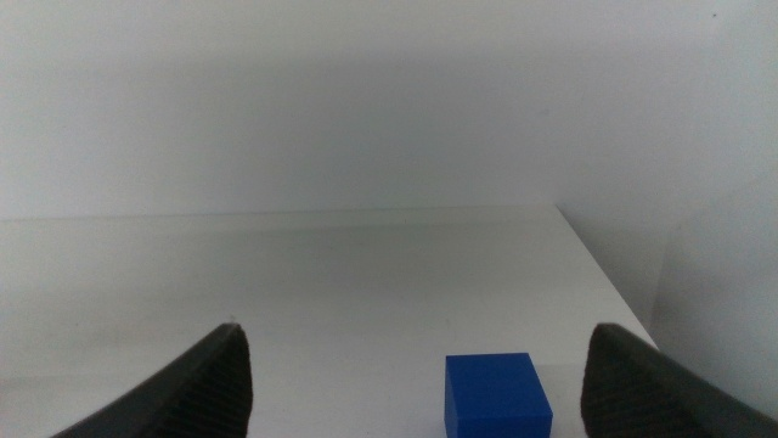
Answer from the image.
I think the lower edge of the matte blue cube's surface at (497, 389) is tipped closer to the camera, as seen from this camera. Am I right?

Yes

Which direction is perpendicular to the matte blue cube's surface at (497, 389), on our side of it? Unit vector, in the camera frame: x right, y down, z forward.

[-0.02, -0.91, -0.41]

